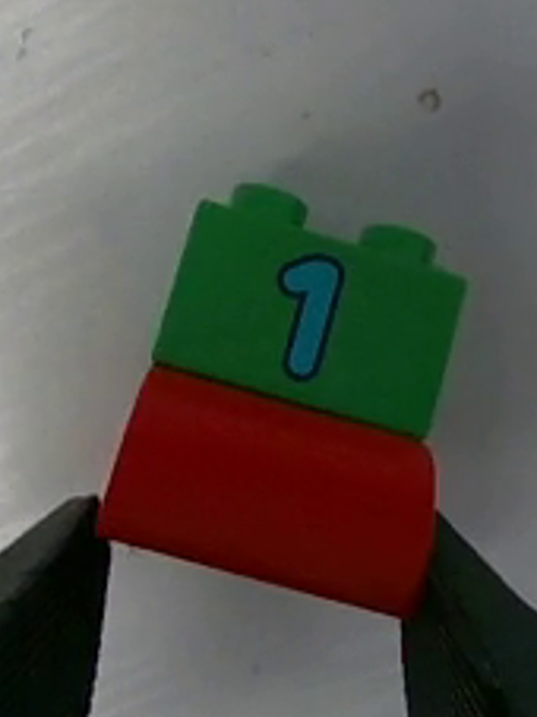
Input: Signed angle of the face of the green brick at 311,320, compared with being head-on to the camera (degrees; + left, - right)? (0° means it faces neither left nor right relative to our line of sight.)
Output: -7
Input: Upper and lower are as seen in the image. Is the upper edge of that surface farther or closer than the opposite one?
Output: farther
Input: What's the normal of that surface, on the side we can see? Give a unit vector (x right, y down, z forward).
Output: x=0.09, y=-0.15, z=-0.98
